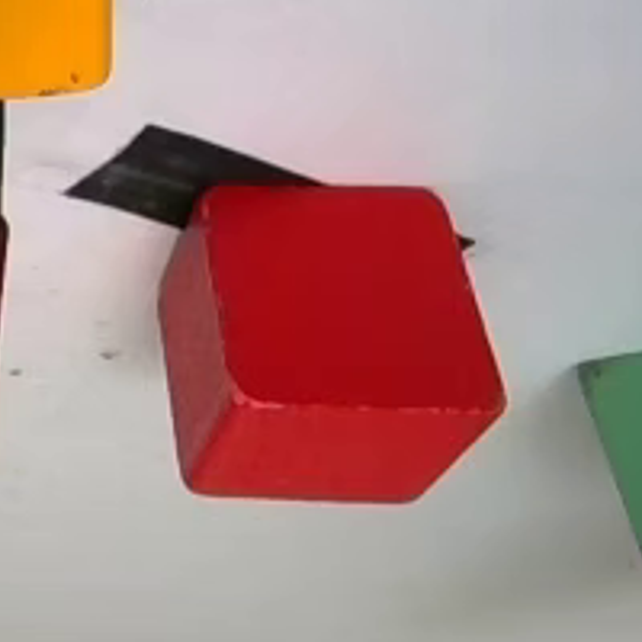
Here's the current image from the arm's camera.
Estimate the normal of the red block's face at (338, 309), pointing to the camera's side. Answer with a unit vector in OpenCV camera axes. [0.23, -0.48, -0.85]
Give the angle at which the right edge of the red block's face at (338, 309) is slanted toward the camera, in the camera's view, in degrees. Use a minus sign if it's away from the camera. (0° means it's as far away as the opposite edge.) -16
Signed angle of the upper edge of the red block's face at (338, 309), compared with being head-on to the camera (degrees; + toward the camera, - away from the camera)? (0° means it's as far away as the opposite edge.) -30
